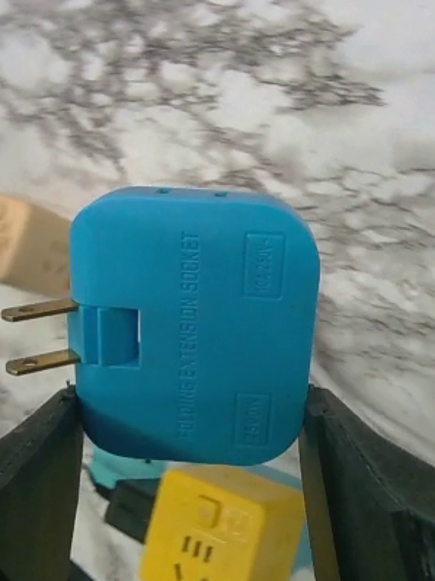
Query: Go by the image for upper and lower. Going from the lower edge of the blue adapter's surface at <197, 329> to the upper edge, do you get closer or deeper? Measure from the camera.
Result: closer
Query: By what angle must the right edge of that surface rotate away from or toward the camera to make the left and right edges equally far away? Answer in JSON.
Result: {"turn": "away", "degrees": 5}
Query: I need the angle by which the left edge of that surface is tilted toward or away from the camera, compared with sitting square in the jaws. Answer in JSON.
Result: {"direction": "away", "degrees": 2}
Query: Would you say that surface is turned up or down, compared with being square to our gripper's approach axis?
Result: up
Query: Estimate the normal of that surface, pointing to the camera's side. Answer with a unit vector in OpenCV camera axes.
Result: x=-0.05, y=0.25, z=-0.97
